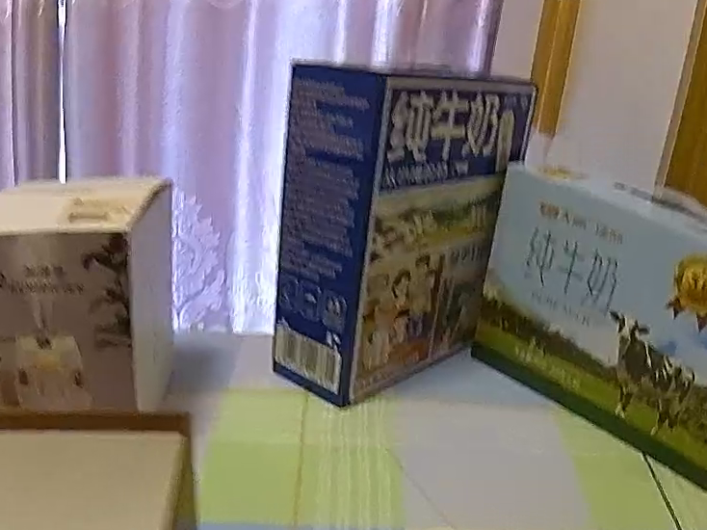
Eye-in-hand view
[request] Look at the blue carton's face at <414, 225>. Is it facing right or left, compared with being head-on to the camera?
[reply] right
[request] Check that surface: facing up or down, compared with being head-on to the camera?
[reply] down
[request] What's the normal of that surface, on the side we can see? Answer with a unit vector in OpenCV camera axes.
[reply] x=0.74, y=0.30, z=-0.60
